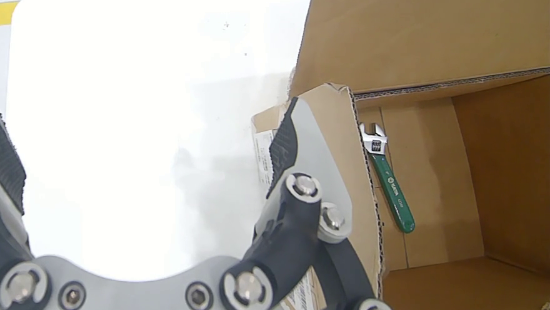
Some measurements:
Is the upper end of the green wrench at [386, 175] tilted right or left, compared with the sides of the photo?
left

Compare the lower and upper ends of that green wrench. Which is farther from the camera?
lower

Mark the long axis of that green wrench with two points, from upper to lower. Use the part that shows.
[365, 123] and [407, 233]

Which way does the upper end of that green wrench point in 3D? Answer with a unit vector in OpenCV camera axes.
x=-0.29, y=-0.96, z=-0.08

